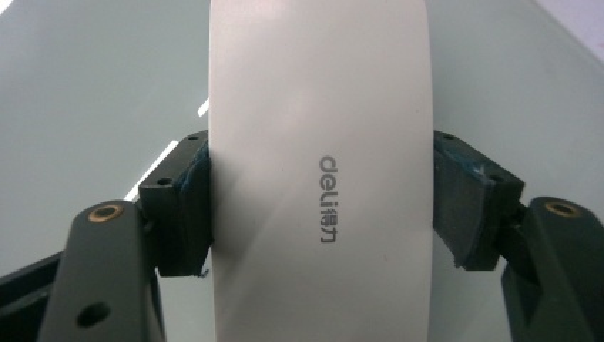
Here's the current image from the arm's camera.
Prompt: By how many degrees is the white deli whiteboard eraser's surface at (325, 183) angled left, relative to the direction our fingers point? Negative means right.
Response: -3

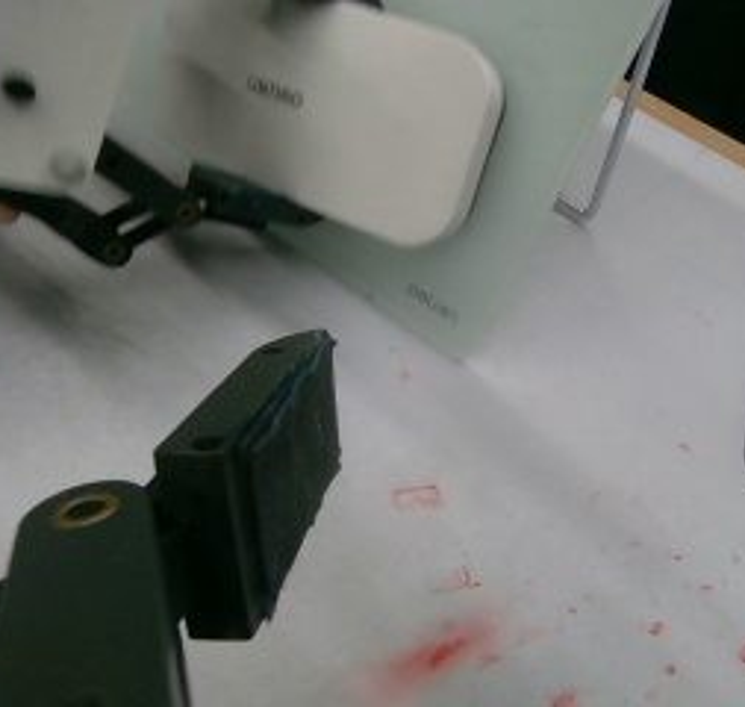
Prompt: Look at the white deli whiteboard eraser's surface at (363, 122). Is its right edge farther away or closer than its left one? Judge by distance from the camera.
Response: closer

